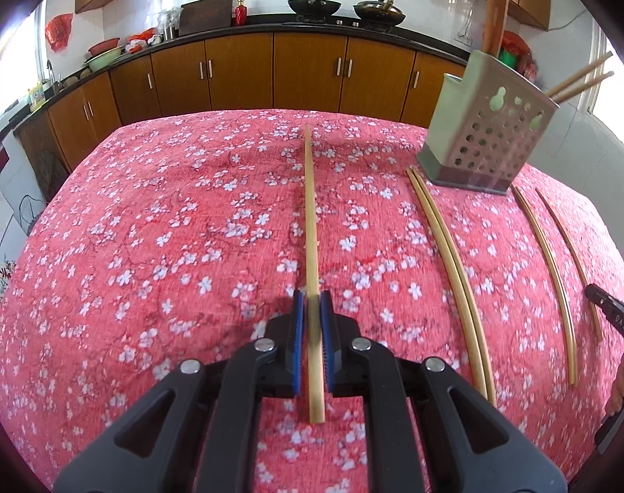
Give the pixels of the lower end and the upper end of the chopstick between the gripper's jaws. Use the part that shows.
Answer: (317, 423) and (307, 124)
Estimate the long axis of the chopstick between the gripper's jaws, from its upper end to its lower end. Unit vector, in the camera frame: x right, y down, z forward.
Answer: (0.03, 0.80, -0.60)
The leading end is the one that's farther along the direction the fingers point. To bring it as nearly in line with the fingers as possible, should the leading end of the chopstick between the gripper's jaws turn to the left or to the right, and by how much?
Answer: turn it 1 deg to the right
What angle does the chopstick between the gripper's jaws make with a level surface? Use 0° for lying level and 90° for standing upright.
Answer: 0 deg
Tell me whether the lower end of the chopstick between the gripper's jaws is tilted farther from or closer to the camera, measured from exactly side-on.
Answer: closer to the camera
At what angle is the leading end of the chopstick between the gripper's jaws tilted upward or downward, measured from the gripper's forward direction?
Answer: 36 deg upward
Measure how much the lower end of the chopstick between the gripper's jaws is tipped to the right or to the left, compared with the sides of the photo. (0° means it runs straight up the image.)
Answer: 2 deg to the right
